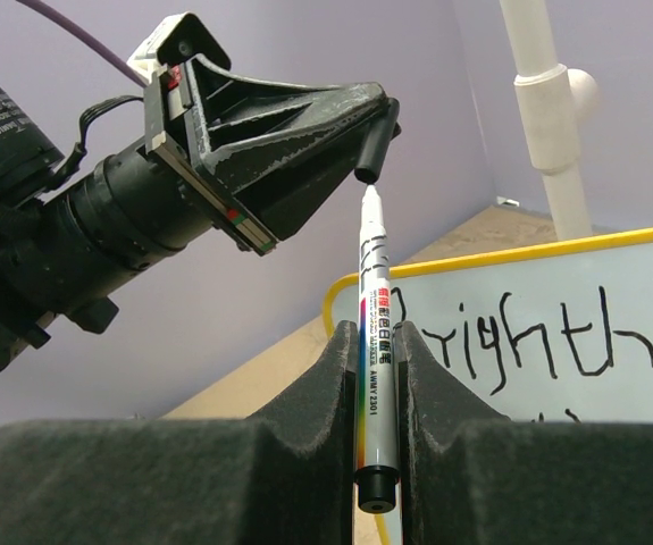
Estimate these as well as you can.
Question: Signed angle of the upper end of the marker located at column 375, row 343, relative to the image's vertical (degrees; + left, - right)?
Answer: 1

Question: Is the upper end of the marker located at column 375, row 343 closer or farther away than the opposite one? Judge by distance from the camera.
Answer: farther away

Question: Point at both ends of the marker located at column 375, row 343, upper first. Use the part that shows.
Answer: column 372, row 185 and column 378, row 513

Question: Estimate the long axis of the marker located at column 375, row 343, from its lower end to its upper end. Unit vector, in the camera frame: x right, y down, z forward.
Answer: (0.07, -0.56, 0.83)

